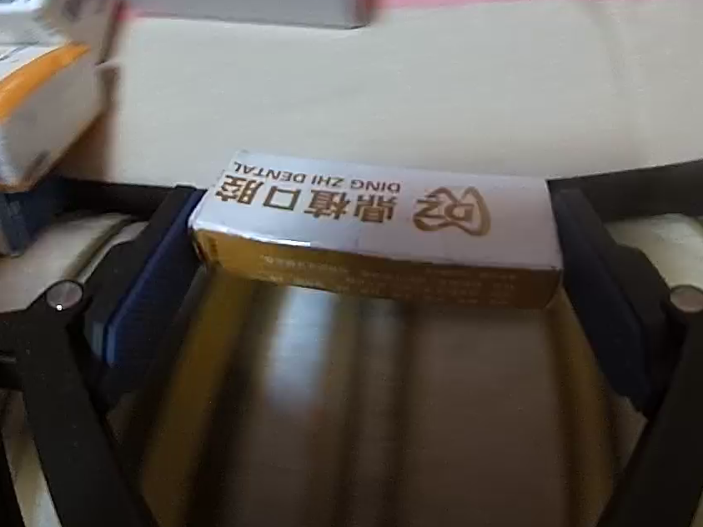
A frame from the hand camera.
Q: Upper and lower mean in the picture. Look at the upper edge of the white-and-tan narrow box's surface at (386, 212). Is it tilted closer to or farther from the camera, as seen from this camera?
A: Farther from the camera
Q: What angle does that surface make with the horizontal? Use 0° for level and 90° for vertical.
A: 38 degrees
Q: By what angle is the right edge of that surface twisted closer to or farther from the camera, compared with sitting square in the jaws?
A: Farther from the camera by 1 degree
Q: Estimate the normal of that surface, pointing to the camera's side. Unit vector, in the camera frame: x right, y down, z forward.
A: [0.00, -0.65, -0.76]
